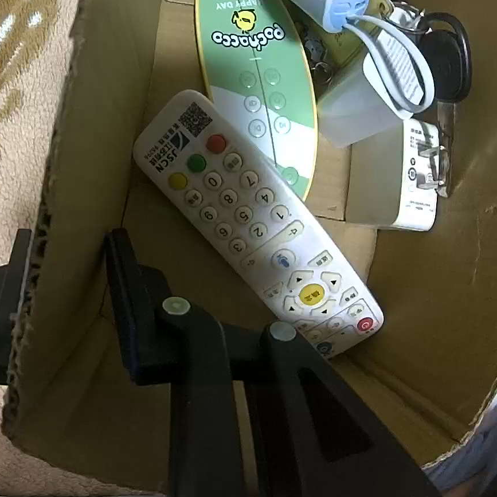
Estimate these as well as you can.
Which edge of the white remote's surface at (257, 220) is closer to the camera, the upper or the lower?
upper

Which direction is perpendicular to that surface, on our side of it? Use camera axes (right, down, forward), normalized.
[-0.09, 0.46, -0.88]

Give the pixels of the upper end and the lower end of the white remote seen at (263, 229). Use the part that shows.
(154, 116) and (360, 347)

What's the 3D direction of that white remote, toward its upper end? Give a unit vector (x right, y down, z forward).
[-0.66, -0.69, -0.29]

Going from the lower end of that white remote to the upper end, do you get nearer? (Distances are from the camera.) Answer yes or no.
yes

